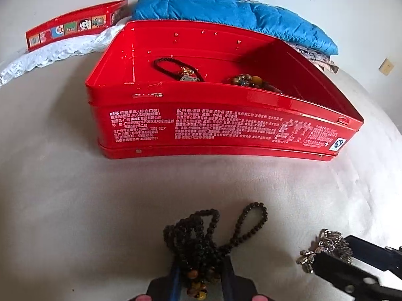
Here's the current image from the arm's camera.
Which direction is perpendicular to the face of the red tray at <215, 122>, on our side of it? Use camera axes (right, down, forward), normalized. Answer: x=0.15, y=0.73, z=-0.67
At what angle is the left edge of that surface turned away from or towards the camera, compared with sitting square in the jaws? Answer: 9 degrees towards the camera
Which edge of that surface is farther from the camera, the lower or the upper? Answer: the lower edge
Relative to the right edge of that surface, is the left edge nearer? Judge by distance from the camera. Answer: yes
